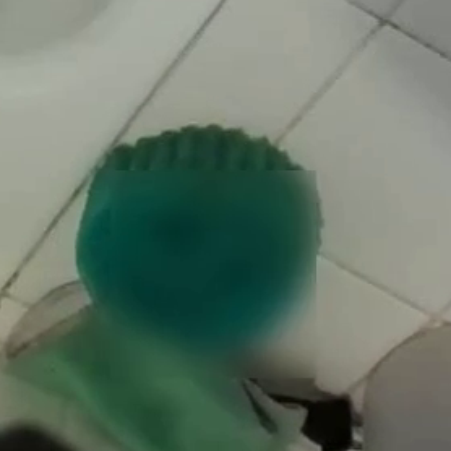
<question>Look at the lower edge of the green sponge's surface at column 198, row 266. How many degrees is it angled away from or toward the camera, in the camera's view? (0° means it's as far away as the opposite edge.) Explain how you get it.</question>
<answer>Normal (right, down, forward): [-0.18, 0.59, -0.79]
Result: Away by 39°.</answer>
